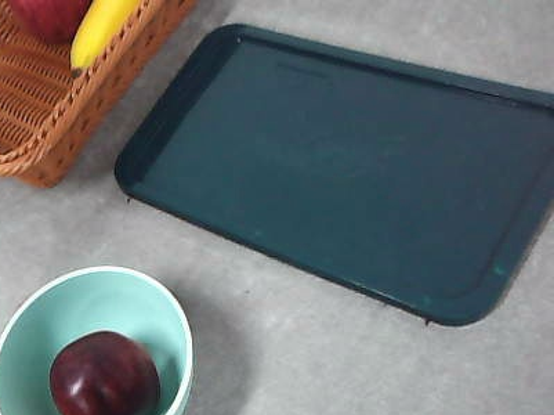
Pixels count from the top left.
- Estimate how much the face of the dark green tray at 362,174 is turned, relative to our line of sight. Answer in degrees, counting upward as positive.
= 37
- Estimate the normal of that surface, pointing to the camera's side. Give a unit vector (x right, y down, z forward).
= x=-0.12, y=-0.57, z=-0.81
